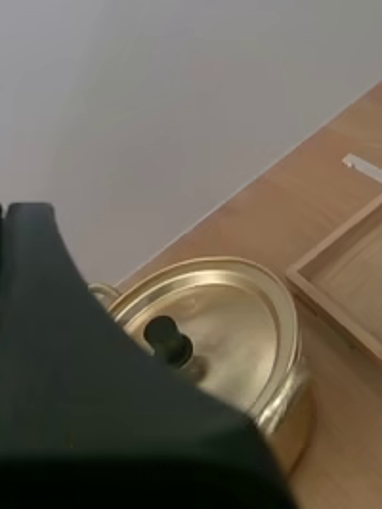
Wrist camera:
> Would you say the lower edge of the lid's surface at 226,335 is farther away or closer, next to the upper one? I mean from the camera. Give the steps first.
Normal (right, down, forward): [-0.38, -0.72, -0.57]
Result: Closer
